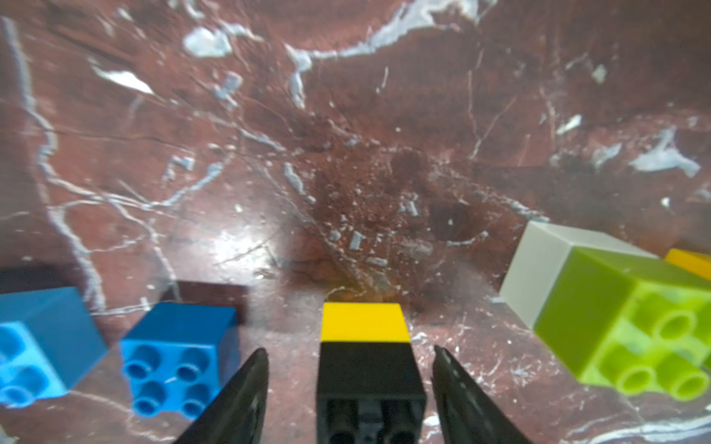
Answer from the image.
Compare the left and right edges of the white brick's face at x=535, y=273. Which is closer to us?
The right edge.
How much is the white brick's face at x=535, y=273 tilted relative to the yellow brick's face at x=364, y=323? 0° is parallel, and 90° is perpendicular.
82°.
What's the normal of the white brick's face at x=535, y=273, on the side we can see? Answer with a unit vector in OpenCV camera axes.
[-0.98, -0.14, -0.13]
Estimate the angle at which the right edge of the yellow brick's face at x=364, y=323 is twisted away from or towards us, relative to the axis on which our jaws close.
Away from us by 2°.
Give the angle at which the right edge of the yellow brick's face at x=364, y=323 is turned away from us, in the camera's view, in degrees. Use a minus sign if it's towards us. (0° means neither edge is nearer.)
5
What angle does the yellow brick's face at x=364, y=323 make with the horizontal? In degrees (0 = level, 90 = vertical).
86°.
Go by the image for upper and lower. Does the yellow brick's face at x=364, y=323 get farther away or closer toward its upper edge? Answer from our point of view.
Farther away.
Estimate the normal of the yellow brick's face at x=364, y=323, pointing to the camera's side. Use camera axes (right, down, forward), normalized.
[0.04, -0.90, -0.42]
